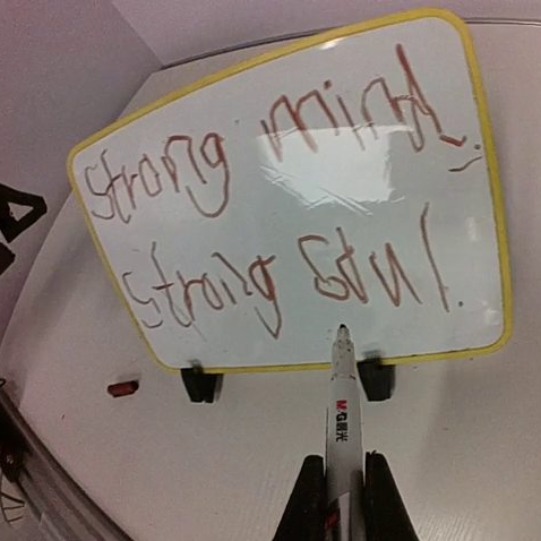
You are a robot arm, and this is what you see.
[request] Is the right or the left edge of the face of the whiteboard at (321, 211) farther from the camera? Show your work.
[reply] Normal (right, down, forward): (-0.36, 0.52, -0.77)
Result: the left edge
